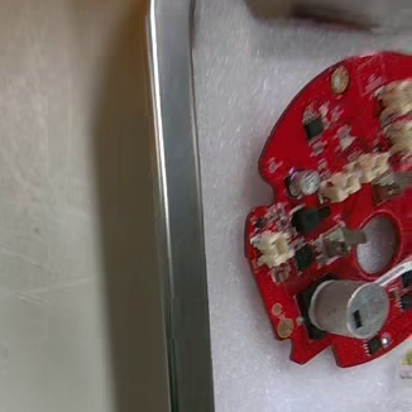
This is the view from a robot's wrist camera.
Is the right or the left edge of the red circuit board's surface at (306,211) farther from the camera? the right edge
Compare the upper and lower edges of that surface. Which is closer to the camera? the lower edge
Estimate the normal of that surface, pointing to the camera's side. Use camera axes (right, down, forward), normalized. [0.45, -0.17, -0.88]
